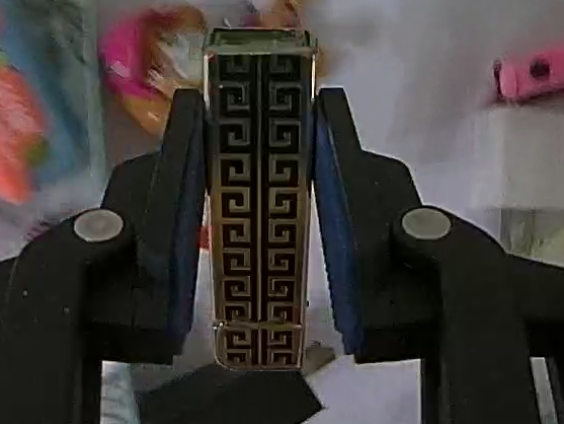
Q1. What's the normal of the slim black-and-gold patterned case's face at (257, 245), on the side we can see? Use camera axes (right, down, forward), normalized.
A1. (0.02, 0.54, -0.84)

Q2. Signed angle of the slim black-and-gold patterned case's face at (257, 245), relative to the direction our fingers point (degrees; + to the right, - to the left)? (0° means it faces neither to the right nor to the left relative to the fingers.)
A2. -2

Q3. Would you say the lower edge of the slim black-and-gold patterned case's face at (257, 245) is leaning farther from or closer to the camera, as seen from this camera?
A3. Farther from the camera

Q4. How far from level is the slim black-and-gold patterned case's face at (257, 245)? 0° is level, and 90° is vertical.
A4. 36°

